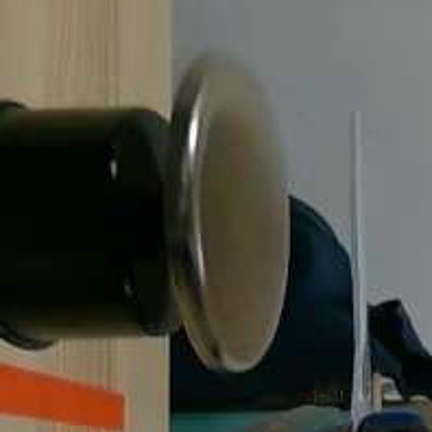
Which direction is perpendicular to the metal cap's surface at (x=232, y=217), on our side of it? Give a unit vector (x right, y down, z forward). (0.93, -0.04, -0.35)
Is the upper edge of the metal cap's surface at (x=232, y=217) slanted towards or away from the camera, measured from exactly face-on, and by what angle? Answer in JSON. {"direction": "away", "degrees": 6}
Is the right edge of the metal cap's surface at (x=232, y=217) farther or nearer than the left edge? Farther.
